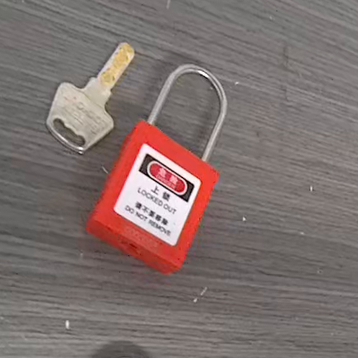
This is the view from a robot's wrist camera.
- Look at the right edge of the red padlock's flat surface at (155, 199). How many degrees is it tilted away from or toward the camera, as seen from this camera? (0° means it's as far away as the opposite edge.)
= Away by 19°
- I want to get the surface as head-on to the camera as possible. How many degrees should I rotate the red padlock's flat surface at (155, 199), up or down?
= Turn it down by 16°
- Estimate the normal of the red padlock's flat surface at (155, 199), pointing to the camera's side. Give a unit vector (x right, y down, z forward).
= [0.35, -0.28, -0.89]
